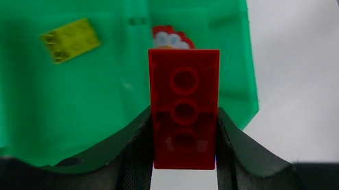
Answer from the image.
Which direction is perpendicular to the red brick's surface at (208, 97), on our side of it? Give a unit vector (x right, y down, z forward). x=-0.04, y=0.30, z=-0.95
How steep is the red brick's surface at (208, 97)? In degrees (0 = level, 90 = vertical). 25 deg.
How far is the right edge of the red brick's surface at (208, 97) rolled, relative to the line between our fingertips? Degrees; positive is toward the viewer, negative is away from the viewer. -4
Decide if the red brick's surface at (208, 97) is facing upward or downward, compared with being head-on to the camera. Downward.
